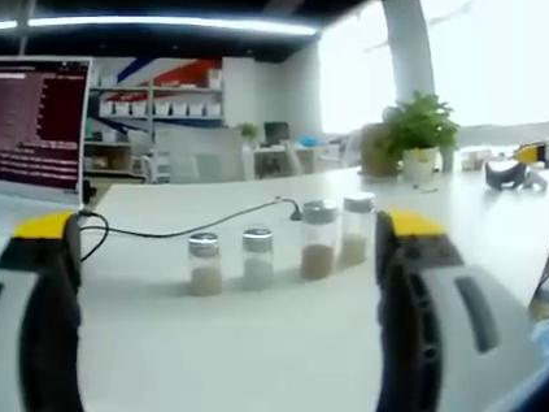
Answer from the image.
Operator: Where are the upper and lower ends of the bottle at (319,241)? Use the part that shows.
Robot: (320,202) and (316,279)
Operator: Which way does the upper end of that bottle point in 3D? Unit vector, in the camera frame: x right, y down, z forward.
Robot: [-0.03, -0.95, -0.30]
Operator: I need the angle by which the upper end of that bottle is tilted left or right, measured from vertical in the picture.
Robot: right by 3°
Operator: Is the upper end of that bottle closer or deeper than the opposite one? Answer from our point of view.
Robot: closer
